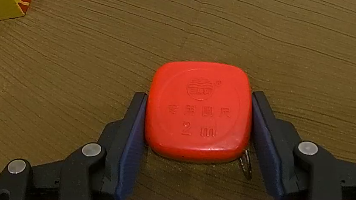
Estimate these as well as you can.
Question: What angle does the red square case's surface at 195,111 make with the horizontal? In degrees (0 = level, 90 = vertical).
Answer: 1 degree

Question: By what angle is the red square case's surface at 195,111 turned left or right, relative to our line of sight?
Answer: Left by 3 degrees

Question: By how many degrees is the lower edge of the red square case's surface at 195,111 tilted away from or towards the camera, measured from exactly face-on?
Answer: Towards the camera by 20 degrees

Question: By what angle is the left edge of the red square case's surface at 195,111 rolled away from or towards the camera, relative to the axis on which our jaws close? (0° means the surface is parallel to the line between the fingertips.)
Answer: Away from the camera by 2 degrees

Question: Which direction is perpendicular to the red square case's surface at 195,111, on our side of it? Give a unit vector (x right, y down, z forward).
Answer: (-0.10, -0.38, -0.92)

